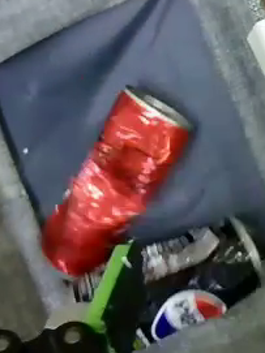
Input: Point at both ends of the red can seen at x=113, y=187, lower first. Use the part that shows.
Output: x=59, y=270 and x=169, y=106
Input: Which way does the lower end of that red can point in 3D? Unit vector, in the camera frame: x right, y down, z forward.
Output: x=-0.53, y=0.77, z=0.36
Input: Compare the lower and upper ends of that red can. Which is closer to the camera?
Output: upper
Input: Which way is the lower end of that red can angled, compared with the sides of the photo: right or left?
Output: left
